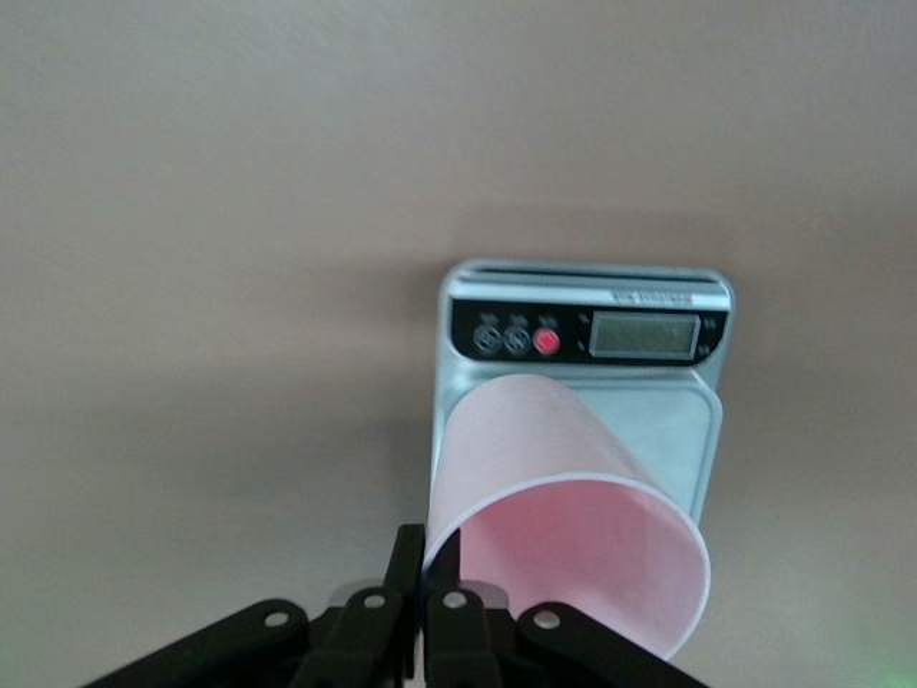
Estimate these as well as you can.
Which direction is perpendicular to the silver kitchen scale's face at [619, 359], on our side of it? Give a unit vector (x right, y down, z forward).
x=0.06, y=0.32, z=-0.95
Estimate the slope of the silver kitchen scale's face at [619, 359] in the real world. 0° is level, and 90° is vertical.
2 degrees.
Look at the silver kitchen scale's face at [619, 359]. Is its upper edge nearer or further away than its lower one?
Nearer.
